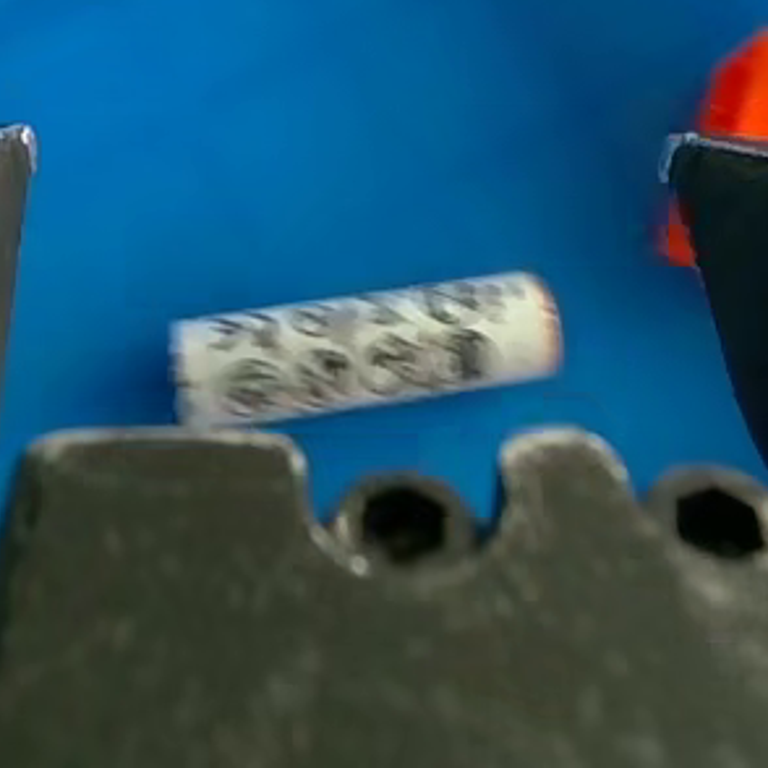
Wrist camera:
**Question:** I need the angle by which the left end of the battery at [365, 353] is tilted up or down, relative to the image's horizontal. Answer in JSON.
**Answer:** {"direction": "down", "degrees": 10}

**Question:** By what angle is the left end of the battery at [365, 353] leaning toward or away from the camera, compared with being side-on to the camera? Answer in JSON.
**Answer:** {"direction": "toward", "degrees": 5}

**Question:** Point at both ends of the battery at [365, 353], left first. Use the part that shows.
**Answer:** [174, 386] and [560, 319]

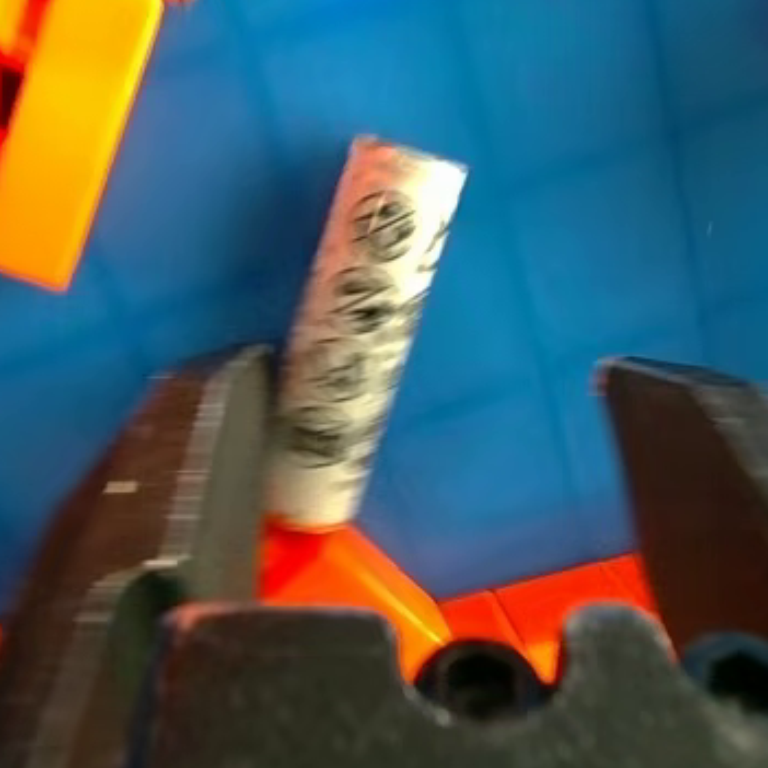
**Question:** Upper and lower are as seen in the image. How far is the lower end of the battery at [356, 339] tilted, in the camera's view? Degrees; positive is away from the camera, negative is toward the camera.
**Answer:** 23

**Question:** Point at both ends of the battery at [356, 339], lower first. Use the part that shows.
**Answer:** [299, 527] and [413, 150]

